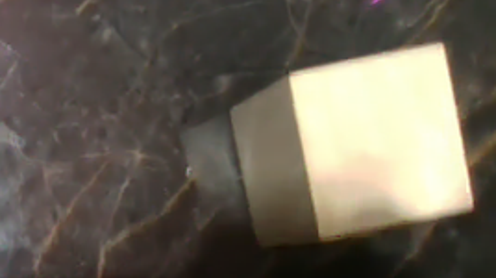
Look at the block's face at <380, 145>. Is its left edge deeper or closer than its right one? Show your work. Normal (right, down, forward): (0.37, -0.16, -0.92)
Result: Closer
